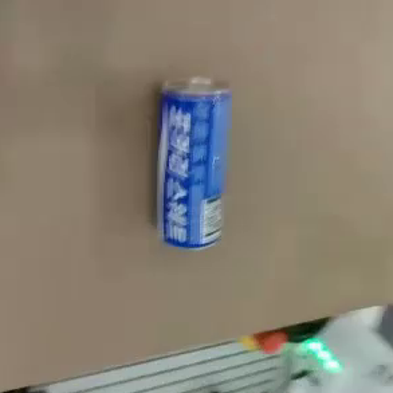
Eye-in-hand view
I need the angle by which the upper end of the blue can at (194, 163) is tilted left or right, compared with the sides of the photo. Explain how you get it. Ends: upper (198, 78); lower (190, 248)
Result: right by 3 degrees
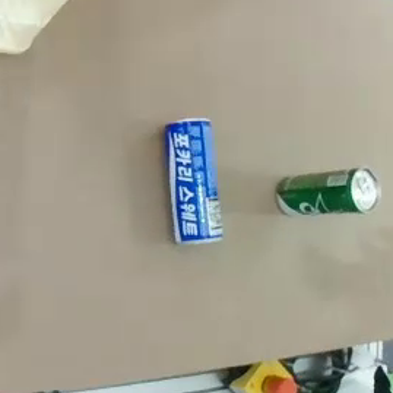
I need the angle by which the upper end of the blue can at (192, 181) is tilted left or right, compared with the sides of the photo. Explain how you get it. Ends: upper (185, 119); lower (200, 242)
Result: left by 7 degrees
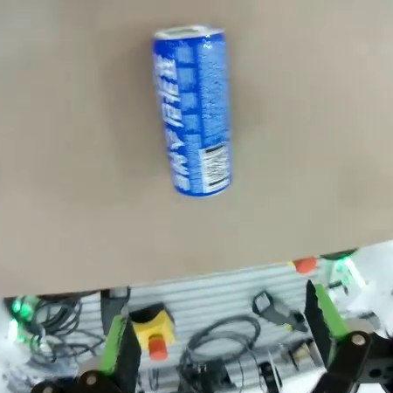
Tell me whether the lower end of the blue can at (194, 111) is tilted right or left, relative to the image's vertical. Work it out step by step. Ends: lower (208, 195); upper (180, 27)
Result: right
